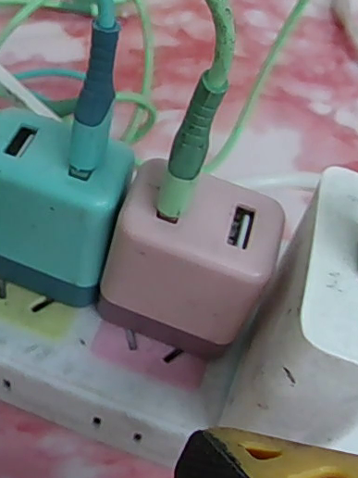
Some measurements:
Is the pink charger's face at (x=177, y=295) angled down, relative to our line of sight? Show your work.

Normal (right, down, forward): [-0.29, 0.72, -0.63]
Result: yes

